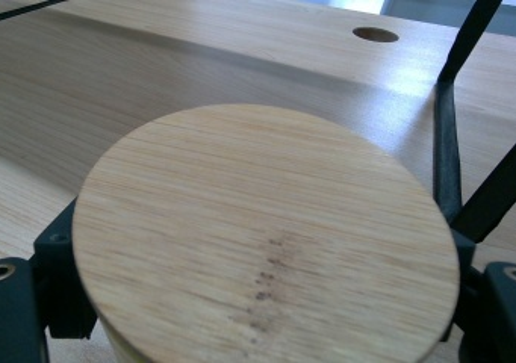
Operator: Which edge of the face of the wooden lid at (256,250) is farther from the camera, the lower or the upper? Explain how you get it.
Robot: Normal (right, down, forward): x=0.13, y=-0.69, z=-0.72
Result: The upper edge
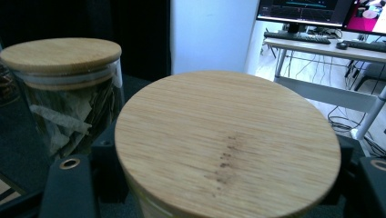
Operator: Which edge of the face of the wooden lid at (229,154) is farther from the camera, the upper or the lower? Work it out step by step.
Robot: Normal (right, down, forward): x=0.02, y=-0.79, z=-0.61
Result: The upper edge
